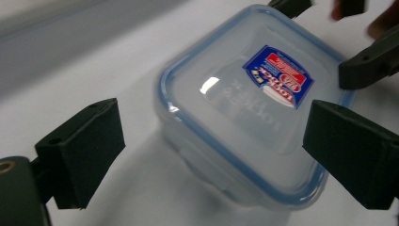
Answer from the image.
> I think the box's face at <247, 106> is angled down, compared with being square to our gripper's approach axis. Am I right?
No.
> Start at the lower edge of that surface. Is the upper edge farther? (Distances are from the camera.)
Yes.
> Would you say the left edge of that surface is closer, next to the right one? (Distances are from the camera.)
Yes.
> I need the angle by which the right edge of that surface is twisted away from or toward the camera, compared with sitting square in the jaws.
13° away from the camera.
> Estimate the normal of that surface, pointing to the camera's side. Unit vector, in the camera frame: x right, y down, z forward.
x=0.23, y=-0.43, z=-0.87
